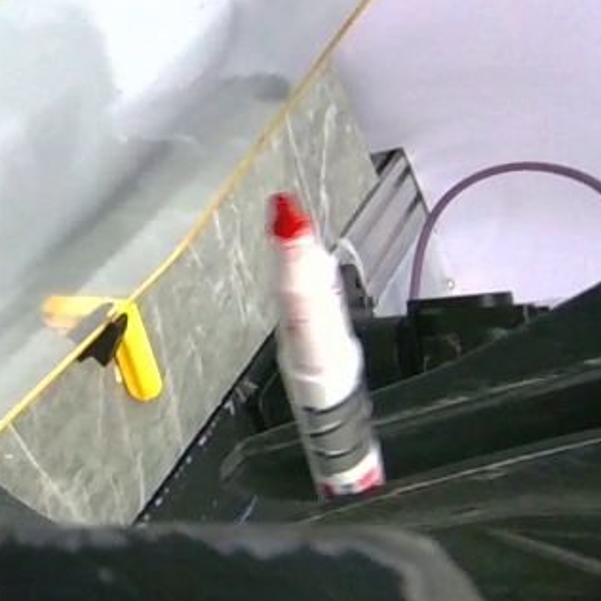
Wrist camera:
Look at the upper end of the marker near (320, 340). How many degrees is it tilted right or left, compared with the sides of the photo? left by 11 degrees
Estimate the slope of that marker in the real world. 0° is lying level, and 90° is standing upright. 18 degrees
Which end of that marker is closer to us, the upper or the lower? upper
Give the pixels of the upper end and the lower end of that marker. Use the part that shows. (291, 192) and (350, 496)
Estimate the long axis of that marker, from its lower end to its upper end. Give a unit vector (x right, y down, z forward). (-0.11, -0.61, -0.79)
